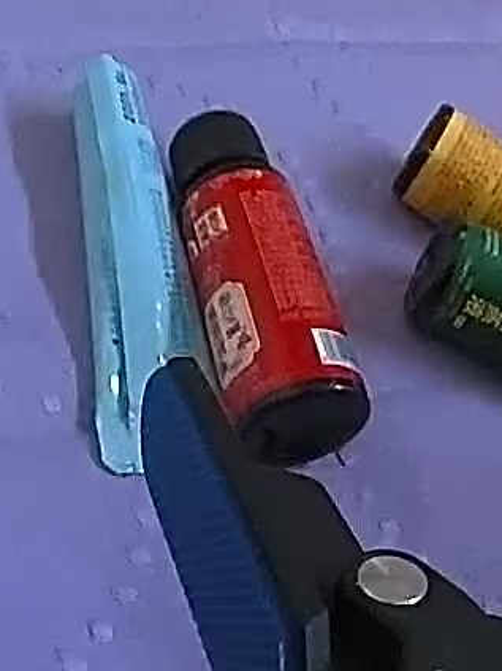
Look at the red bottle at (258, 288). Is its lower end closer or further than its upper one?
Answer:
closer
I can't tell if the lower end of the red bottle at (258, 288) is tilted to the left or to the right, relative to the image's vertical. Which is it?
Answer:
right
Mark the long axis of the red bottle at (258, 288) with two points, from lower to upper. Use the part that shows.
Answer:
(309, 463) and (200, 114)
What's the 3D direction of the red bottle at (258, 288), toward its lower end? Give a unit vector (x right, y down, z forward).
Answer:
x=0.24, y=0.80, z=-0.55
